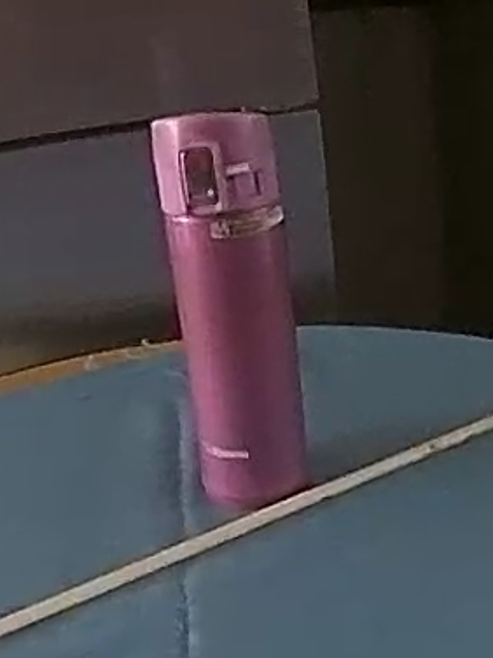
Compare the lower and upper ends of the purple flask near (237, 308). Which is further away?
Lower
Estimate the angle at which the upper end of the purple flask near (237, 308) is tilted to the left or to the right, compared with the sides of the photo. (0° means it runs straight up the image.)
Left by 7°
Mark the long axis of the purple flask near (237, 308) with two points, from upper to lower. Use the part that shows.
(211, 112) and (260, 507)
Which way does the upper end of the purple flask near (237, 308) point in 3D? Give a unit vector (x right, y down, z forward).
[-0.10, -0.91, -0.39]
